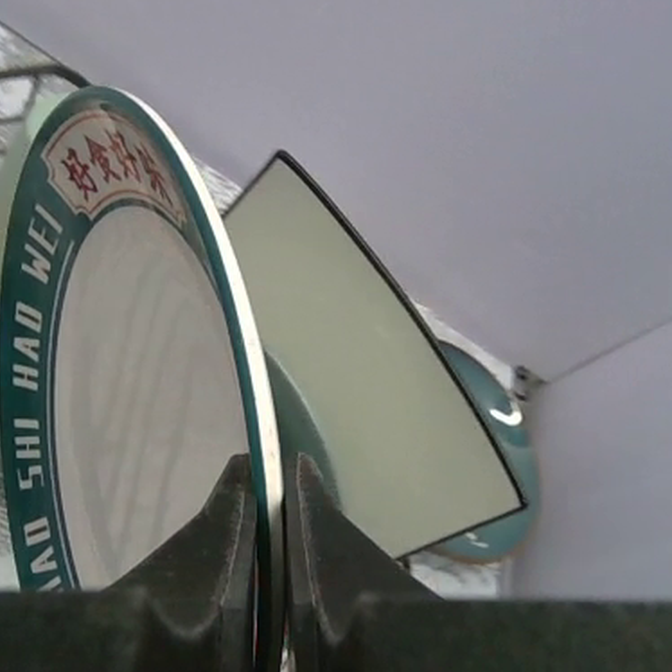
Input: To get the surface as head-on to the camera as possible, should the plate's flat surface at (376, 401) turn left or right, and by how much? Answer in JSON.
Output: {"turn": "right", "degrees": 27}
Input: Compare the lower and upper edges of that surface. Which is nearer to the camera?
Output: Upper.
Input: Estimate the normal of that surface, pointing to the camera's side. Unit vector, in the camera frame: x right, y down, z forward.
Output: [-0.48, 0.23, -0.85]
